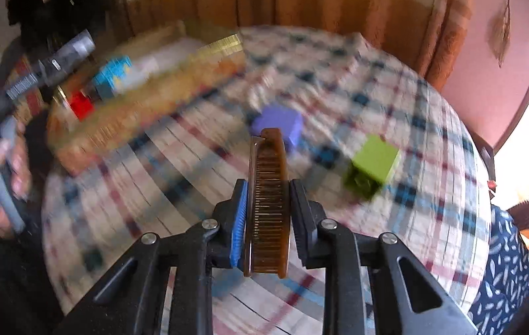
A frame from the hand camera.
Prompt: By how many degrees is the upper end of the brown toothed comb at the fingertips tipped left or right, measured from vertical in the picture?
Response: 2° left.

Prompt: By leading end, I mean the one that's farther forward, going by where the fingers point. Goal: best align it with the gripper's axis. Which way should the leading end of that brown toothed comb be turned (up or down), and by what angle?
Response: Turn it 32° down.

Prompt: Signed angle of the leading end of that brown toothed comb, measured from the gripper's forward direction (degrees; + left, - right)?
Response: 2

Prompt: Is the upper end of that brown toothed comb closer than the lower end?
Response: No.

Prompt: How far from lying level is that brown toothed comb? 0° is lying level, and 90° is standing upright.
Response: 2°.

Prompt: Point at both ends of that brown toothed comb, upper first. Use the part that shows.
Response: (265,128) and (271,278)

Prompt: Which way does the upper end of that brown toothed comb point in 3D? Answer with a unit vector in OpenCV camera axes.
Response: (-0.03, -0.84, 0.54)

